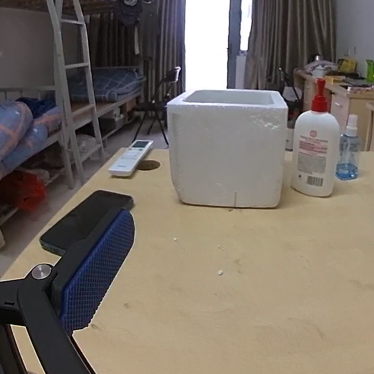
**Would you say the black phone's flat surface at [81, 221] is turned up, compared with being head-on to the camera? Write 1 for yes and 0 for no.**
1

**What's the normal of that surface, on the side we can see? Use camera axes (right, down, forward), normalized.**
(-0.03, -0.89, -0.45)

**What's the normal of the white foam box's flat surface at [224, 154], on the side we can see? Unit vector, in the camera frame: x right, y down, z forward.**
(-0.20, 0.45, -0.87)

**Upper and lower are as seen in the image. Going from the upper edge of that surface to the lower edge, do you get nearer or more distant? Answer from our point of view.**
more distant

